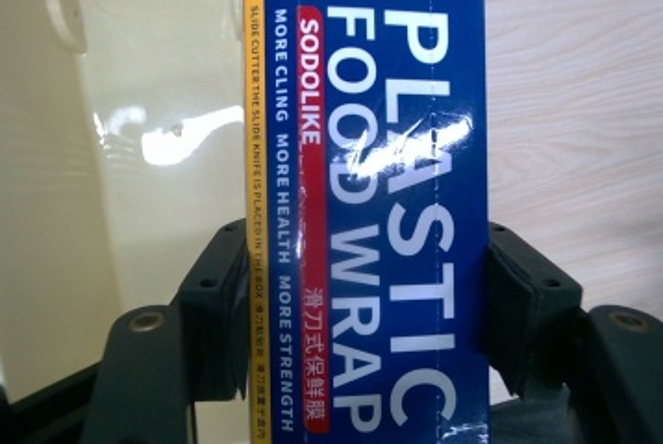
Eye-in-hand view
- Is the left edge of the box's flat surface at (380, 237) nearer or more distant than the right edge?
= nearer
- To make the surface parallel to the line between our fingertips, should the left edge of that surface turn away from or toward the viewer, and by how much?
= turn it 5° away from the viewer
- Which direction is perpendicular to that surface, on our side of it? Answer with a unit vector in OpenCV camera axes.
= [0.11, -0.01, -0.99]
